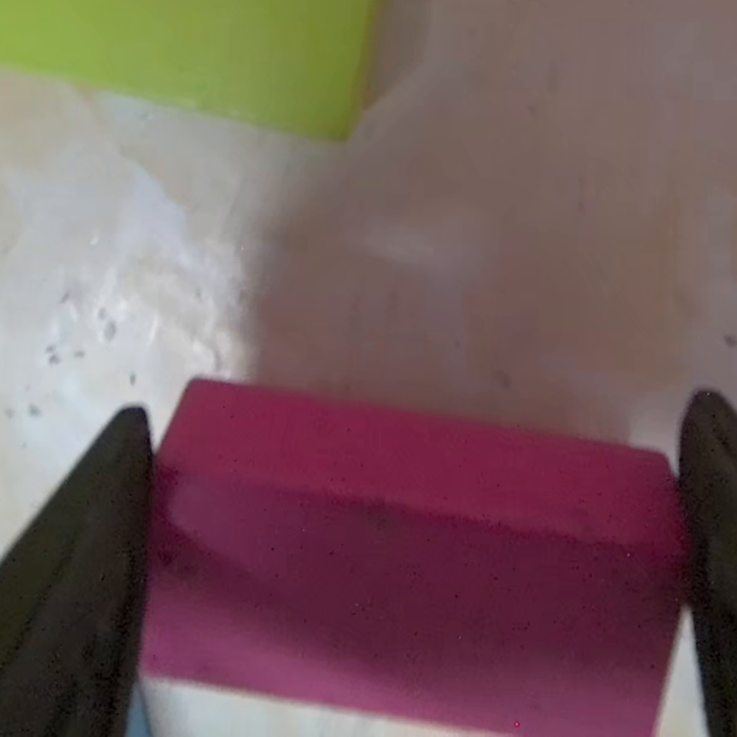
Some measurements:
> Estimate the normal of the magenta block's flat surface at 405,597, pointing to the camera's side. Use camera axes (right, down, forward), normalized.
x=-0.07, y=0.50, z=-0.87
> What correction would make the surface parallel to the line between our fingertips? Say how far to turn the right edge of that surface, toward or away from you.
Turn it 2° away from me.
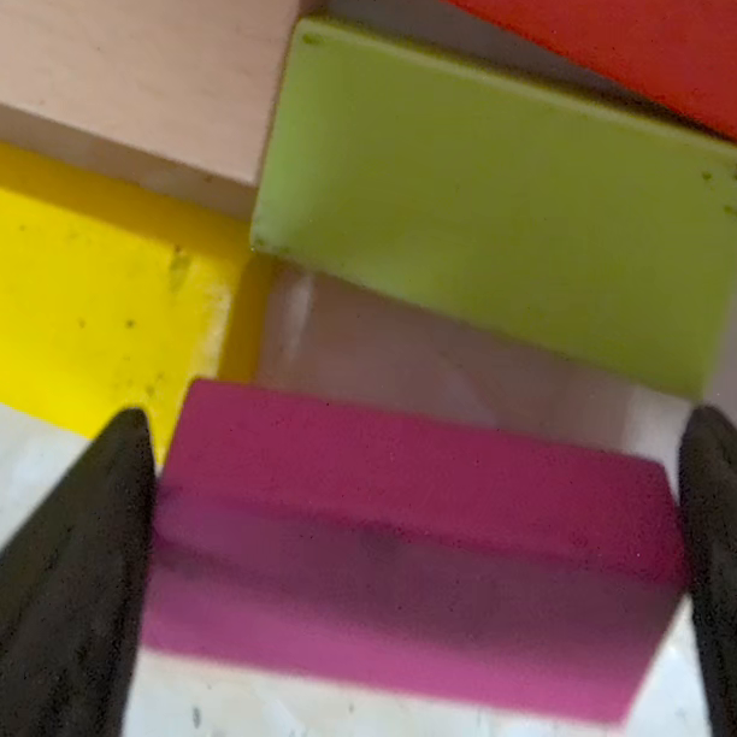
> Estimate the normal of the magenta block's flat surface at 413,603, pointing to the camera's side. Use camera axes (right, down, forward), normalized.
x=-0.08, y=0.62, z=-0.78
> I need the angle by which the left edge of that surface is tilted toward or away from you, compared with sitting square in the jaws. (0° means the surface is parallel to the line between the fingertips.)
2° away from me.
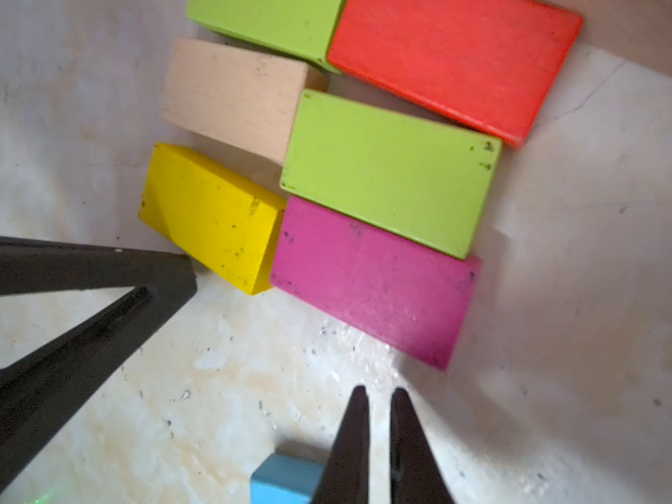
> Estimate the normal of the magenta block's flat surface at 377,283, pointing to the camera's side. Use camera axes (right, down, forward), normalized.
x=-0.46, y=0.14, z=-0.88
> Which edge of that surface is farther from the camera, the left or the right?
The left edge.
